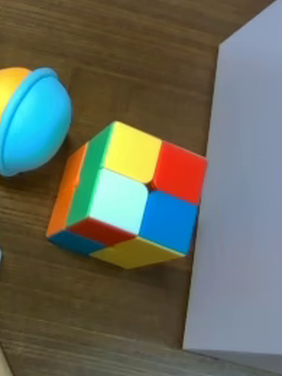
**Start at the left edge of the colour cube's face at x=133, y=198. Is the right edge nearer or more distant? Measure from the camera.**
More distant

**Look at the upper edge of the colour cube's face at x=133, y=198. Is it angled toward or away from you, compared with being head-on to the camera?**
Away

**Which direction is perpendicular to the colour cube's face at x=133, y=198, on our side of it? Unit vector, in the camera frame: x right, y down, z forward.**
[0.49, -0.24, -0.84]

